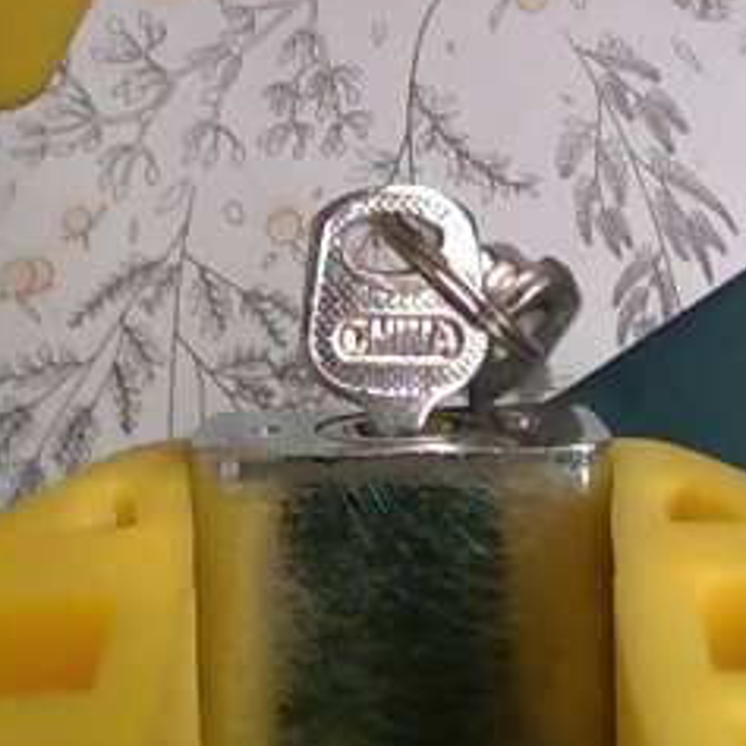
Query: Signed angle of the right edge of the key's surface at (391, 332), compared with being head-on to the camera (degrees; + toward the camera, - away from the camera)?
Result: 3
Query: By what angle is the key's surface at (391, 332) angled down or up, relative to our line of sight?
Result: 6° up
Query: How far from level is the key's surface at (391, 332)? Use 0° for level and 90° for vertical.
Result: 10°
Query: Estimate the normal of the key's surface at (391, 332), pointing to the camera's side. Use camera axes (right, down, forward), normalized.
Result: [-0.07, -0.08, -0.99]
